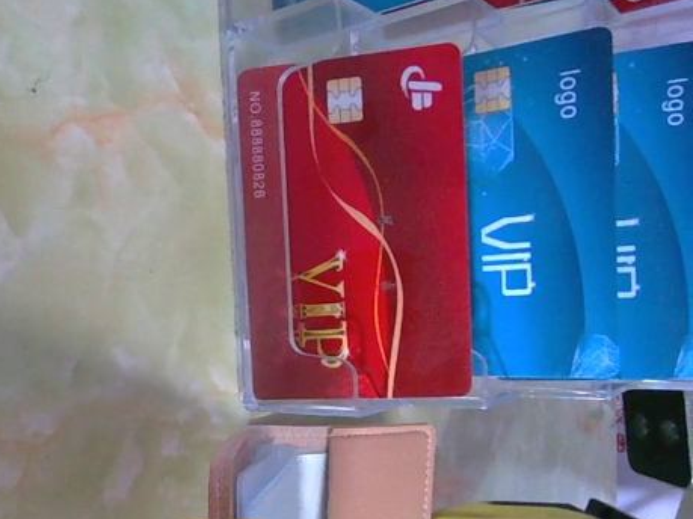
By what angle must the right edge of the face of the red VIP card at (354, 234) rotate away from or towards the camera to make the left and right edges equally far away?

turn it 1 deg towards the camera

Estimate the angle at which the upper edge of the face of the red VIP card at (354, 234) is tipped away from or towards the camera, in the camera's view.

5 deg away

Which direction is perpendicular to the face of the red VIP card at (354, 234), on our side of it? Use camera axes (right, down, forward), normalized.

x=0.00, y=-0.06, z=-1.00

